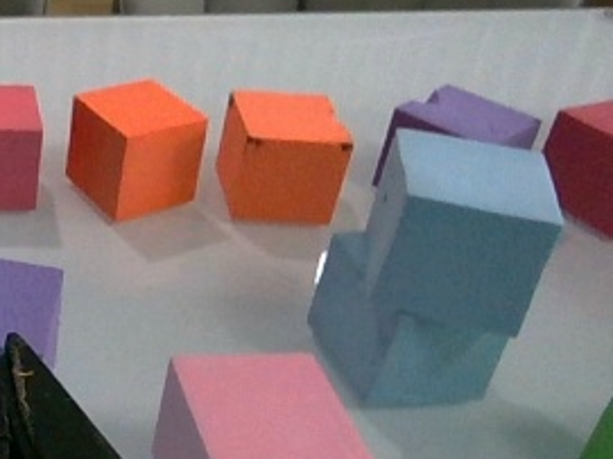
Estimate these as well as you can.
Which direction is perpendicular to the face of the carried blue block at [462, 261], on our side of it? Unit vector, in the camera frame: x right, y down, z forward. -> (-0.04, 0.55, -0.83)
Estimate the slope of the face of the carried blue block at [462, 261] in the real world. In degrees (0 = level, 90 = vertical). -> 89 deg
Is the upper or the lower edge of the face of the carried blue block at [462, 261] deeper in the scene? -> lower
